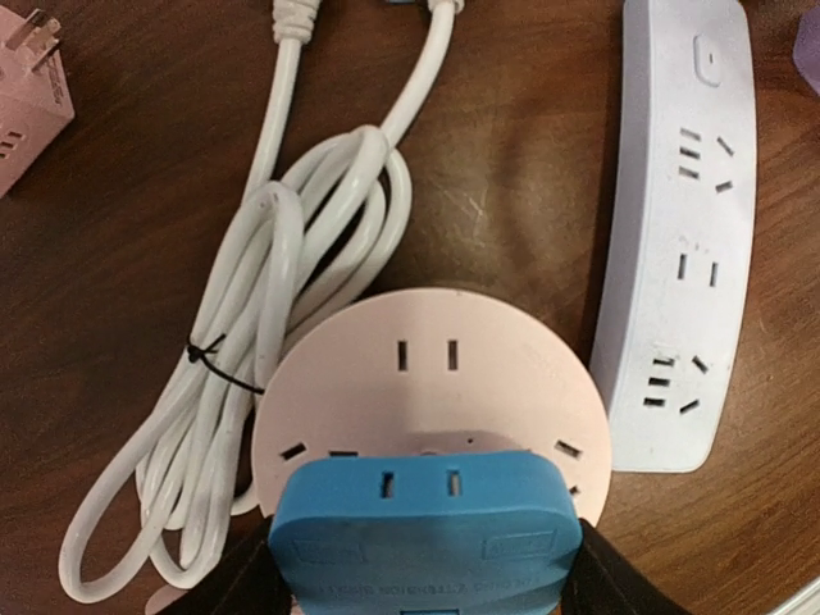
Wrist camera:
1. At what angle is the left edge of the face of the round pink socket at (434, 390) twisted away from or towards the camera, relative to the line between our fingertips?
2° away.
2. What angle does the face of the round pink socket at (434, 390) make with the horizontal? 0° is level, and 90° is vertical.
6°.
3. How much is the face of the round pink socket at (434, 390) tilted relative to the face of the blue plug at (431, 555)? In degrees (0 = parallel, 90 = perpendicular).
18°.
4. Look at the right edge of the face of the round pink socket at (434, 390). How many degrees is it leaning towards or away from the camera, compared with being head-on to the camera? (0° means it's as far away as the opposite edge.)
1° towards.
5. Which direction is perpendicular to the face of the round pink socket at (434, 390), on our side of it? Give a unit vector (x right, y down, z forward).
x=-0.07, y=-0.01, z=-1.00
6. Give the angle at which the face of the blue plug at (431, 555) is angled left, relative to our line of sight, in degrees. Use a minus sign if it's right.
-3
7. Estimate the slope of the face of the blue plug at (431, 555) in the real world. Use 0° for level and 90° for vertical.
12°.
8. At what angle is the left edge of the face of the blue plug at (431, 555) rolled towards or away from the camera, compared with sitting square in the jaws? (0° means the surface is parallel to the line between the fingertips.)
2° towards.
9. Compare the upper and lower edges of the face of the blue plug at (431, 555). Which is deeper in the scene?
Lower.
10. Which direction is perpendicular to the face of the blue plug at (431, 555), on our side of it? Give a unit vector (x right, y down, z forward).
x=0.00, y=0.30, z=-0.95
